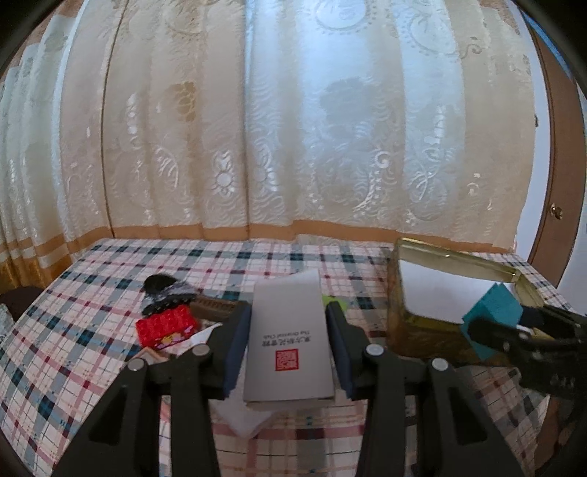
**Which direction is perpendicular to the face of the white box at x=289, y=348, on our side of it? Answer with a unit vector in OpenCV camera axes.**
x=-0.17, y=-0.80, z=-0.57

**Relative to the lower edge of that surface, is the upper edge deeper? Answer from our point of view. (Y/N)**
Y

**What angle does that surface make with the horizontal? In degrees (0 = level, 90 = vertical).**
17°

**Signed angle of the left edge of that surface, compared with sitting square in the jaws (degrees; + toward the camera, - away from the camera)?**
-11

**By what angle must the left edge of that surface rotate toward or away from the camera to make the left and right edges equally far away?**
Turn it toward the camera by 11°

